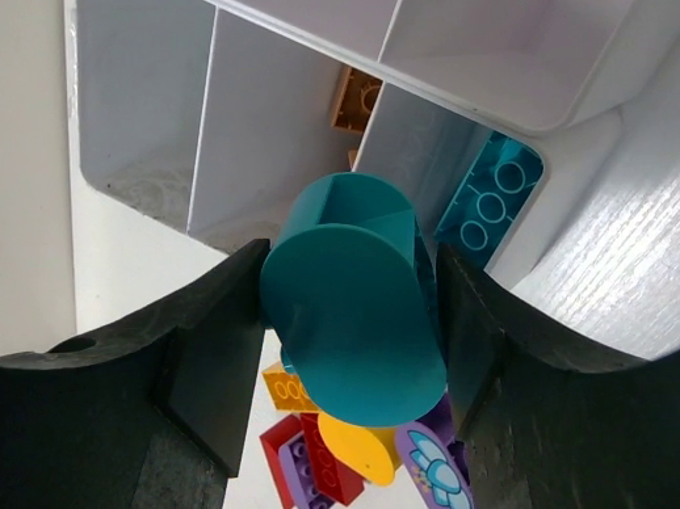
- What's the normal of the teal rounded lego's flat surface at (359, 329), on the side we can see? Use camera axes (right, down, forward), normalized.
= [-0.19, 0.49, -0.85]
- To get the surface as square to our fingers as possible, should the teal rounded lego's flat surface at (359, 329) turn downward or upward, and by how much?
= Turn it down by 27°.
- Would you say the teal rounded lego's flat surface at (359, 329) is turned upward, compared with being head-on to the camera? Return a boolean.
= False
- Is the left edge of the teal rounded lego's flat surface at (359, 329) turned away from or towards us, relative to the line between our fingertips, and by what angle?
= Away by 7°.
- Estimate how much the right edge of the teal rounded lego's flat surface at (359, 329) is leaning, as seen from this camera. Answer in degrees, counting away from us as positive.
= -11
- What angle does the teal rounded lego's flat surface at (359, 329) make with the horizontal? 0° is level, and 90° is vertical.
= 34°.
